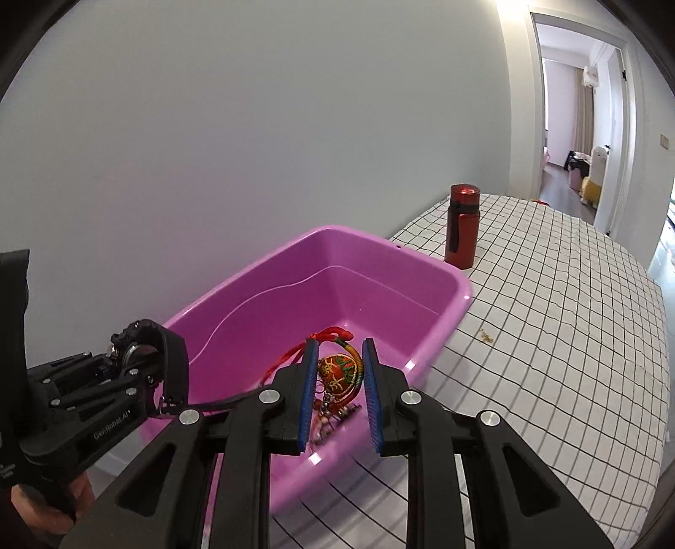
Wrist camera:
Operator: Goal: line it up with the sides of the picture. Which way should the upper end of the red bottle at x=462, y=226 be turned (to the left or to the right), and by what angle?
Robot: Turn it left by 5 degrees
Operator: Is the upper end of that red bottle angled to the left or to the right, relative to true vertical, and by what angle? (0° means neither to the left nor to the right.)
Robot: Left by 1 degree
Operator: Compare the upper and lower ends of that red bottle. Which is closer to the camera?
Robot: Upper
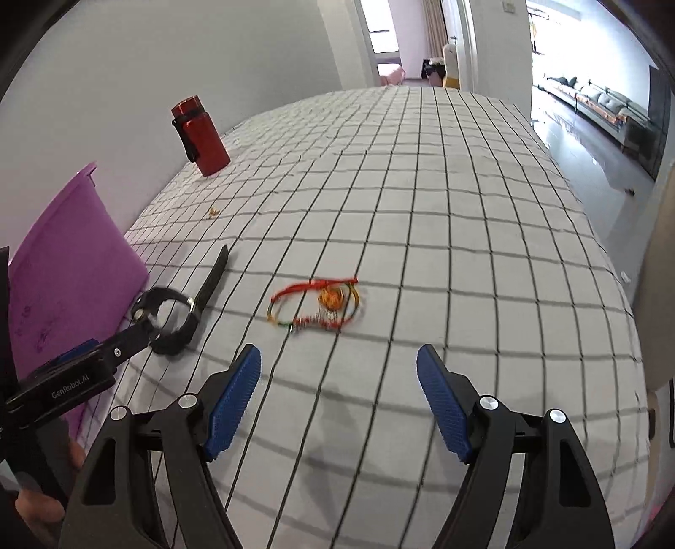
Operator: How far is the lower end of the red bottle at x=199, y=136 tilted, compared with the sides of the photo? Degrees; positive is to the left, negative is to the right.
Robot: -27
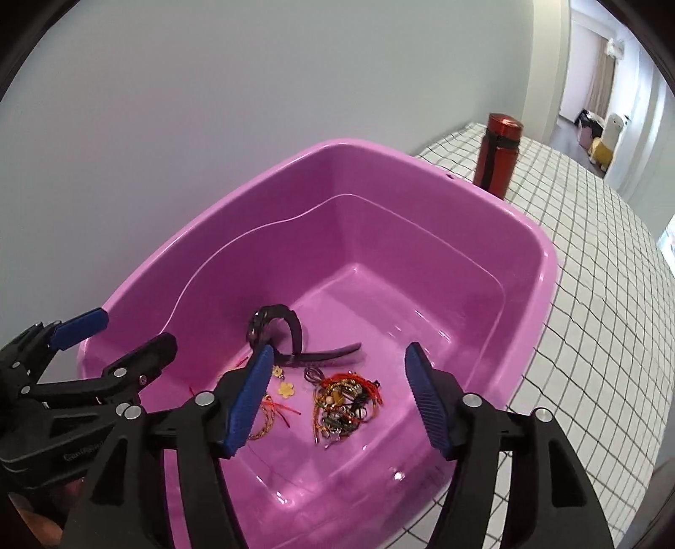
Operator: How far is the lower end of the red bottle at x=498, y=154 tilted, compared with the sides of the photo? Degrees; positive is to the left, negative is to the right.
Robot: 13
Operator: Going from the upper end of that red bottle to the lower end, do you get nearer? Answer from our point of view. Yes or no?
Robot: No
